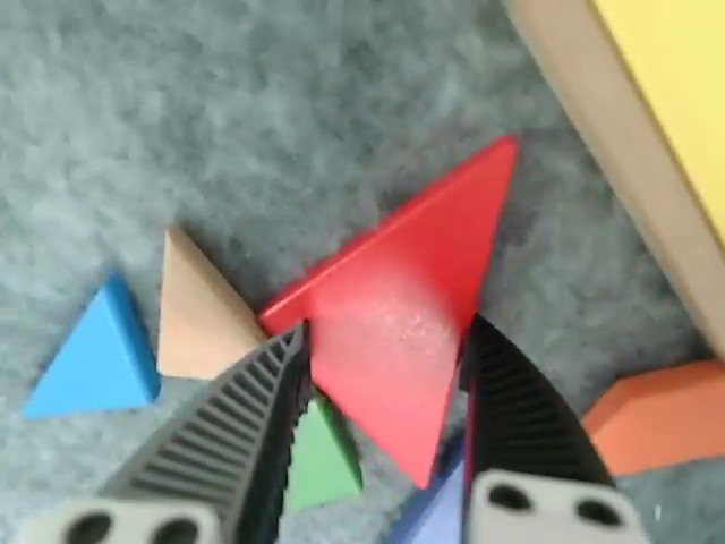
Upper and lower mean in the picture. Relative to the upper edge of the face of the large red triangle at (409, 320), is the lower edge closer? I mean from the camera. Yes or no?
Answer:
no
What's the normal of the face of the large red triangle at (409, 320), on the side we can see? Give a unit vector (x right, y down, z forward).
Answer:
(-0.02, 0.48, -0.88)
